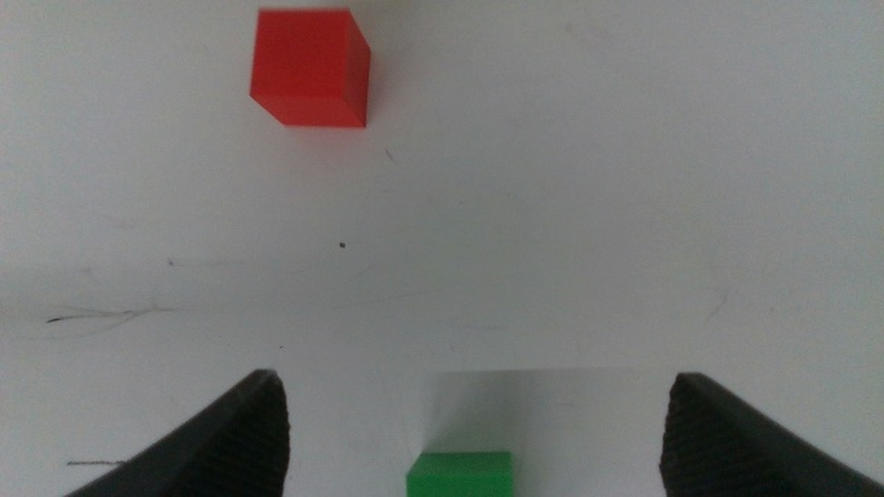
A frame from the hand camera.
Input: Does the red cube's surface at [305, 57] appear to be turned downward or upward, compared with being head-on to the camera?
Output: upward
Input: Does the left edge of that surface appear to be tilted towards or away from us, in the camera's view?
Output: away from us
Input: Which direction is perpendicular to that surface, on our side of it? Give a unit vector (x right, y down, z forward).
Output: [-0.10, -0.16, -0.98]
